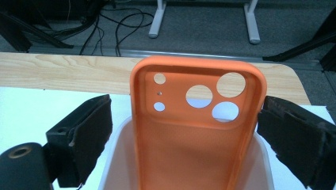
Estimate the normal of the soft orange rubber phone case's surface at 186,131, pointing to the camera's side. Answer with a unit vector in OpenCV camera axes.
[-0.10, 0.40, -0.91]
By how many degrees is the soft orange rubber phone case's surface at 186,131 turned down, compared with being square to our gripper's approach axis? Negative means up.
6
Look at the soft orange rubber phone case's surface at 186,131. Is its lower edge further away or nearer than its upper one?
further away
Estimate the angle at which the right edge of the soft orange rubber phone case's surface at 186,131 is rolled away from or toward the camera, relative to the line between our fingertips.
toward by 6°
